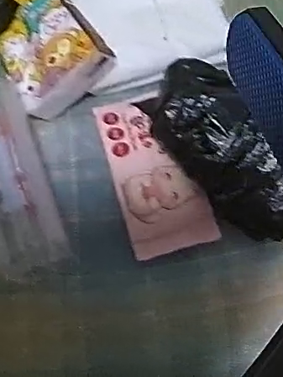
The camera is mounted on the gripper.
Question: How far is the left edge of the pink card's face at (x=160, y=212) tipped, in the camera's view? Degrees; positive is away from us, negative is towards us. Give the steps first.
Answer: Normal (right, down, forward): (0.06, -0.34, -0.94)
Result: -6

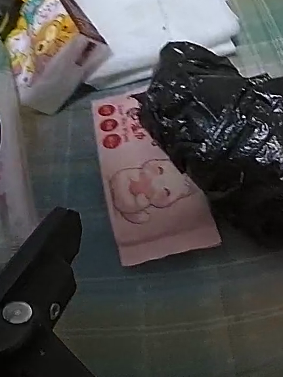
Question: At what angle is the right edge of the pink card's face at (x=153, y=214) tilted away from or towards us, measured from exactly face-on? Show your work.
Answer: Normal (right, down, forward): (-0.15, -0.37, -0.92)
Result: towards us by 8 degrees

